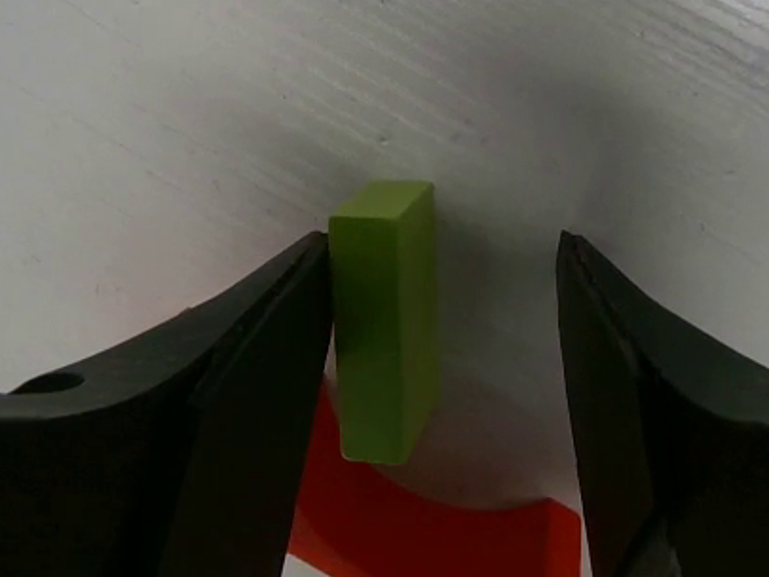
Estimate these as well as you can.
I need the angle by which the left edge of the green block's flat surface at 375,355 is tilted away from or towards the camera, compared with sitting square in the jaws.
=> 12 deg away from the camera.
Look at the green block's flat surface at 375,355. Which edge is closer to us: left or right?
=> The right edge.
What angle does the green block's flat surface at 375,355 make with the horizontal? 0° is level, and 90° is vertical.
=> 6 deg.
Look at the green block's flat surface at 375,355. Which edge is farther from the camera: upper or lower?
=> The lower edge.
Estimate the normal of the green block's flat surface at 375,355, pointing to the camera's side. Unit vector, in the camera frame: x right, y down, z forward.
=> (-0.32, 0.34, -0.88)
